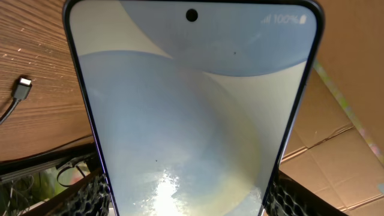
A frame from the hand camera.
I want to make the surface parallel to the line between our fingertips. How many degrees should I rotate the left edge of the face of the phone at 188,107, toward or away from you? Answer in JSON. {"turn": "none", "degrees": 0}
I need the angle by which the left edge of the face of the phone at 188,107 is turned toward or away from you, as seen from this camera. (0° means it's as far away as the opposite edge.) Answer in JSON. {"direction": "away", "degrees": 1}
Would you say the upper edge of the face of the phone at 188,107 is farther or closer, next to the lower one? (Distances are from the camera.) closer
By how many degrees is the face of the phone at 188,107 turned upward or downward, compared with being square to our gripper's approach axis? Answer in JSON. {"direction": "none", "degrees": 0}
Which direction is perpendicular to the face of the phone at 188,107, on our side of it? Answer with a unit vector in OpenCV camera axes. (0.00, 0.43, -0.90)
